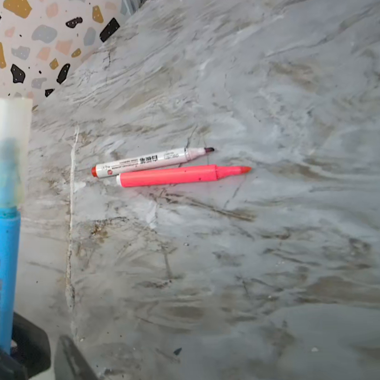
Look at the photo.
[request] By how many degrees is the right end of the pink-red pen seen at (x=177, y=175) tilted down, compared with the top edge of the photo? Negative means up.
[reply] -5
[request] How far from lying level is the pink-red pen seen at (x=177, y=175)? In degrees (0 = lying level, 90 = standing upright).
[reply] 2°
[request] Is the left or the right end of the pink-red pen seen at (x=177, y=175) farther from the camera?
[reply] left
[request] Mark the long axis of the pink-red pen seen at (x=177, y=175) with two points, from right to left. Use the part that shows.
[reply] (x=251, y=169) and (x=116, y=181)
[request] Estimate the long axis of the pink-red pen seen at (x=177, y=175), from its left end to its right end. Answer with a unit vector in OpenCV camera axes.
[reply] [0.99, -0.08, -0.15]
